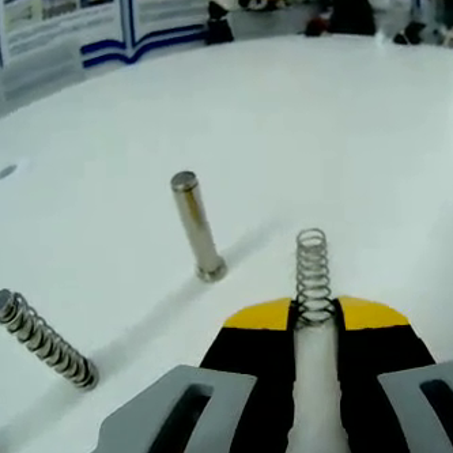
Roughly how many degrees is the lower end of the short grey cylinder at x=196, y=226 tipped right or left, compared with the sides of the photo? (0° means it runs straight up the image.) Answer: 17 degrees right
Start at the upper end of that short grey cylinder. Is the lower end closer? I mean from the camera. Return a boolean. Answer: false
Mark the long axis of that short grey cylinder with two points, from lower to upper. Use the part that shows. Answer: x=214, y=280 and x=181, y=172
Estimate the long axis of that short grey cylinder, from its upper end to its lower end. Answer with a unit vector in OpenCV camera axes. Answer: x=0.16, y=0.73, z=0.66
